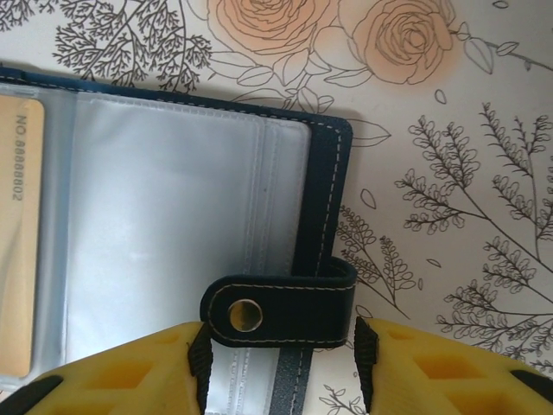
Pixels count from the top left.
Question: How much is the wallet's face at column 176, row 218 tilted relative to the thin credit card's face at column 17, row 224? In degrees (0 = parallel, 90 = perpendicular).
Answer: 1 degree

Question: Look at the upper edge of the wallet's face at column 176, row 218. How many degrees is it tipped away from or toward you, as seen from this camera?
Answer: 10 degrees toward

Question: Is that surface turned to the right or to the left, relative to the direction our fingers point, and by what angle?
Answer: 0 degrees

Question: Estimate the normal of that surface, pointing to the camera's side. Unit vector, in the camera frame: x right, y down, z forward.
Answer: [0.00, 0.14, -0.99]

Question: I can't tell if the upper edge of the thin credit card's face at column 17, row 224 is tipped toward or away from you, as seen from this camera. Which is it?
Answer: toward

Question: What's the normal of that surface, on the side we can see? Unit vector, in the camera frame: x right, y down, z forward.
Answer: [0.00, 0.13, -0.99]

